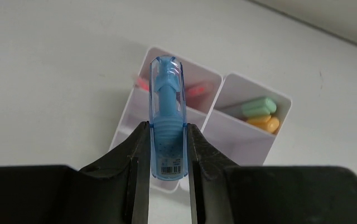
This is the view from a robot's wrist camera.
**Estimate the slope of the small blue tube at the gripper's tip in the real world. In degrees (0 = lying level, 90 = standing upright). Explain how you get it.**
Ends: upper x=163, y=55; lower x=172, y=180
Axis, lower to upper (right, down, forward): [-0.07, -0.99, -0.09]
Up: [0.24, -0.23, -0.94]
Result: 18°

